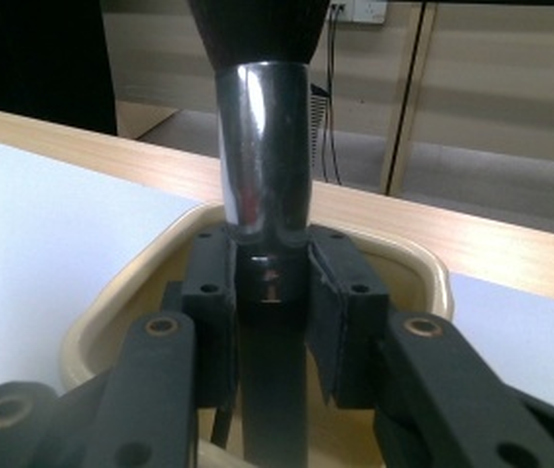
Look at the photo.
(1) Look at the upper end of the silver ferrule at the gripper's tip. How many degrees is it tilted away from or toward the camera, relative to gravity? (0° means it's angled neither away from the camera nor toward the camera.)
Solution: 27° away
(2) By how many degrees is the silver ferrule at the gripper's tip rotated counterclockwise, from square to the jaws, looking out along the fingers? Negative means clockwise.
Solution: 3
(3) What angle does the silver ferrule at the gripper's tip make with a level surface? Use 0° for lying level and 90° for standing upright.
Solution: 63°
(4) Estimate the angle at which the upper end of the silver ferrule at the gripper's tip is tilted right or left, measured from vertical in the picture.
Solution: 2° left
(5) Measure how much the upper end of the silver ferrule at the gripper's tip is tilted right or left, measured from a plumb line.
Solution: 2° left
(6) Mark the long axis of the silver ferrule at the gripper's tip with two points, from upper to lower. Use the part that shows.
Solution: <263, 62> and <270, 301>
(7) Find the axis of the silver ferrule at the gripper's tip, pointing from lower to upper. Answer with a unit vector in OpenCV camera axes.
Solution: x=-0.03, y=-0.98, z=-0.19
